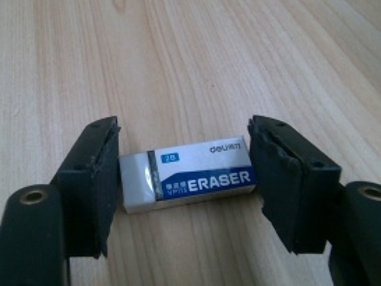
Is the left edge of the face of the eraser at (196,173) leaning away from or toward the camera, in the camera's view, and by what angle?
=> 8 degrees toward
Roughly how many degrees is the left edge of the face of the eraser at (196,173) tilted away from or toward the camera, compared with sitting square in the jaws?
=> 1 degree toward
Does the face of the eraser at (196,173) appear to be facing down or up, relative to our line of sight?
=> Up
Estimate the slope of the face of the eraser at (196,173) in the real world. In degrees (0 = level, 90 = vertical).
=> 5 degrees
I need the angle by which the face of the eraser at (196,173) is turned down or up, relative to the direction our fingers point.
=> 43 degrees up
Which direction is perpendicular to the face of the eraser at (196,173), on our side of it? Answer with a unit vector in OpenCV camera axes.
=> x=0.12, y=-0.35, z=-0.93
